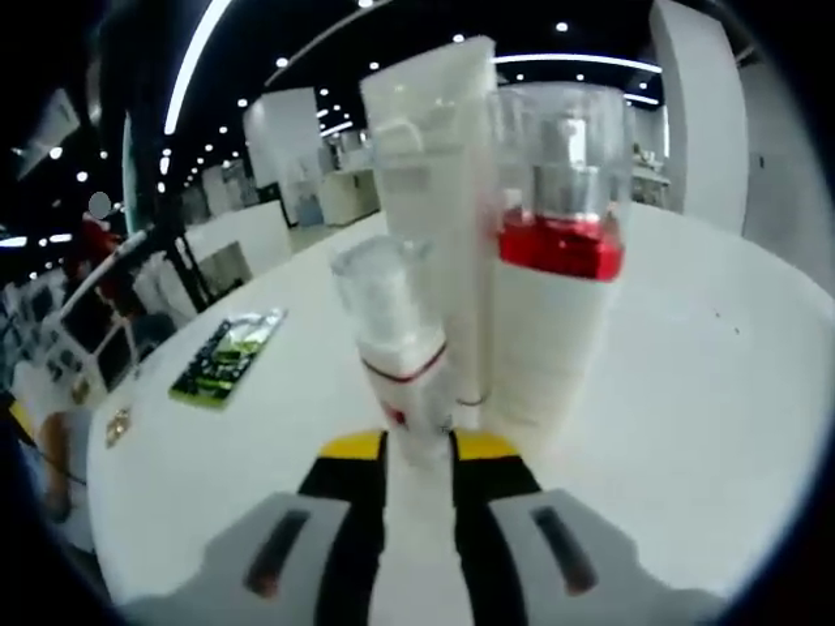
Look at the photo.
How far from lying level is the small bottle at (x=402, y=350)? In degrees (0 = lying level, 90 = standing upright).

80°

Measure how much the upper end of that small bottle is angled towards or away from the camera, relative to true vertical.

10° away from the camera

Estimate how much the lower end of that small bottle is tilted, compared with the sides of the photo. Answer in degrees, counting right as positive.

15

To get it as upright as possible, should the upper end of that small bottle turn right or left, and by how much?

0°

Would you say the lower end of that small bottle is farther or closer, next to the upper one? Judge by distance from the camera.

farther

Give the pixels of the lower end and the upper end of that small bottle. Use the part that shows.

(x=434, y=462) and (x=372, y=237)

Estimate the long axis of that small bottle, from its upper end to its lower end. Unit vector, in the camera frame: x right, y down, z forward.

x=0.20, y=0.89, z=0.42

